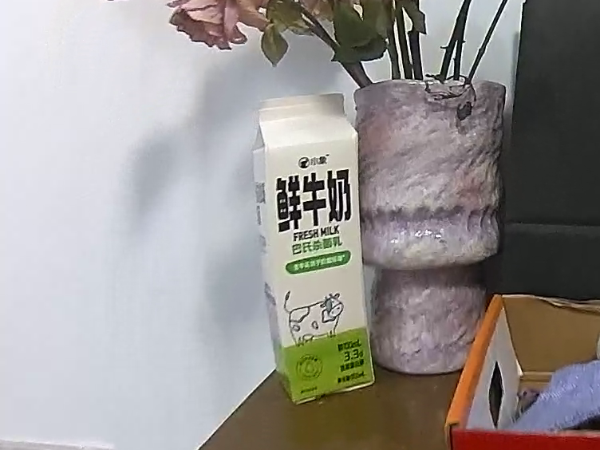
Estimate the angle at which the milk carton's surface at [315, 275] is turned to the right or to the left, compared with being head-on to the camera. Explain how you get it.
Normal (right, down, forward): [0.19, 0.09, -0.98]
Result: right by 13°
